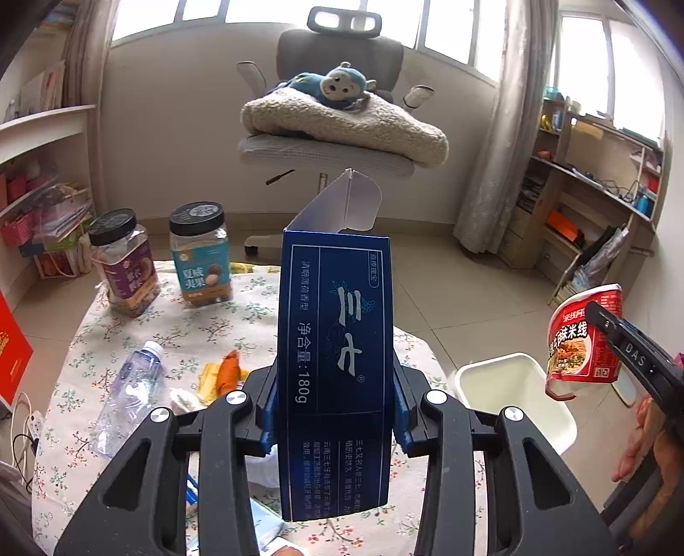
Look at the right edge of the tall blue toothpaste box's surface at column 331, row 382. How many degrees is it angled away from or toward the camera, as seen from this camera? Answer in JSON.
{"direction": "away", "degrees": 8}
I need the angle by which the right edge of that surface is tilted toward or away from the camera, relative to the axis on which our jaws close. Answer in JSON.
{"direction": "away", "degrees": 8}
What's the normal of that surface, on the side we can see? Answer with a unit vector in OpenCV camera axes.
[0.17, -0.17, -0.97]
